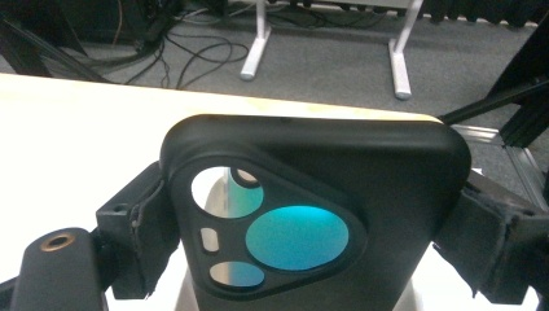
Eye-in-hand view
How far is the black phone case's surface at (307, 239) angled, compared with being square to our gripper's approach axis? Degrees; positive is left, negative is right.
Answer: 1
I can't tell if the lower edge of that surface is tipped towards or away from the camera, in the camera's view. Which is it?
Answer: Away from the camera
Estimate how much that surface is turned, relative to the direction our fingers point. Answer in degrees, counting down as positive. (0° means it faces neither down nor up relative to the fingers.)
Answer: 11
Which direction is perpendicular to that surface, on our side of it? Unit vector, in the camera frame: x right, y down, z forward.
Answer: x=-0.02, y=0.47, z=-0.88
